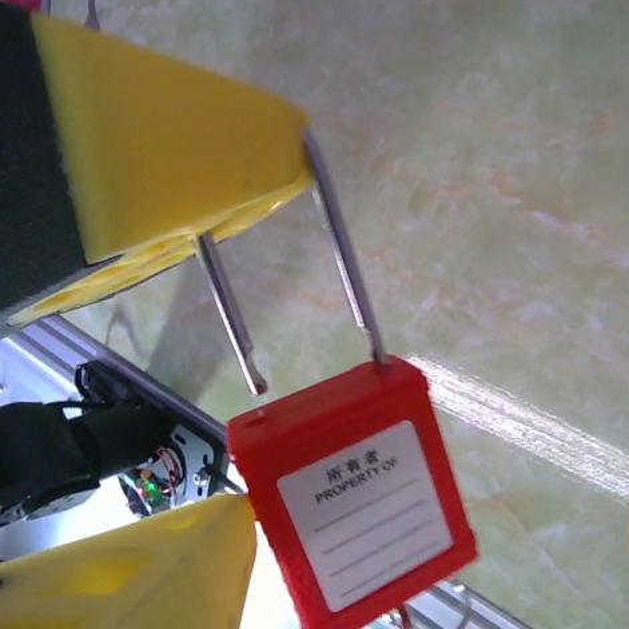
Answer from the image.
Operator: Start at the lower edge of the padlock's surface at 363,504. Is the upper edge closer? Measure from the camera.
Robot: Yes.
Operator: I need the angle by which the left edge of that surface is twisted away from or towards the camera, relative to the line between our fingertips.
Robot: Towards by 18°.
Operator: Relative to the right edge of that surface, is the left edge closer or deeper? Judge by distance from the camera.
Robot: Closer.
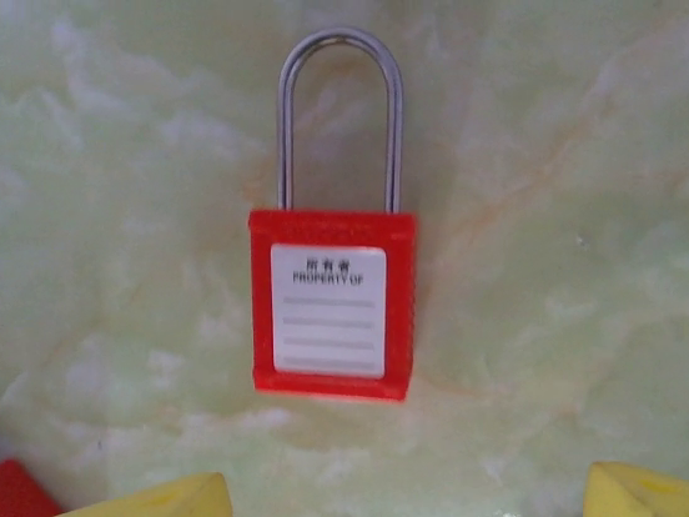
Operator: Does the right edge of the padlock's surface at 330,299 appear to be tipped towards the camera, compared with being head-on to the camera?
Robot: Yes.
